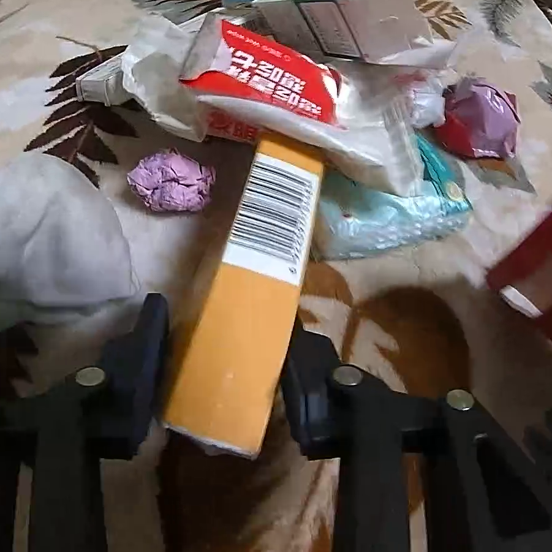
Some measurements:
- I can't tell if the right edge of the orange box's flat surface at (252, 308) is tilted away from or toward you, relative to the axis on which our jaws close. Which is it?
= Away.
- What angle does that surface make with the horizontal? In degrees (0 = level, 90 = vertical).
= 6 degrees.
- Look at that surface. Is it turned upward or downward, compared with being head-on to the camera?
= Up.
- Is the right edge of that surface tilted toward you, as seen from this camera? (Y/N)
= N
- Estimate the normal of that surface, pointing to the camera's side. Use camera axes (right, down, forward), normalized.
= x=0.28, y=-0.37, z=-0.89
